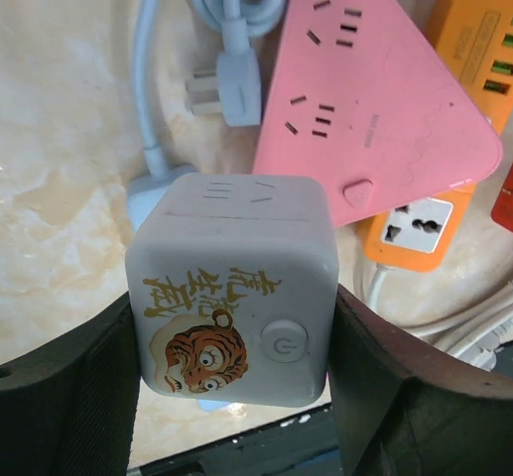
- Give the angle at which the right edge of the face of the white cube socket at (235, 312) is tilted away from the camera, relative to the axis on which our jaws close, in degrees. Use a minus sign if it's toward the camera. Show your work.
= Normal (right, down, forward): (-0.06, 0.37, -0.93)
Line between the fingertips: (1.00, 0.00, 0.04)
Result: -6
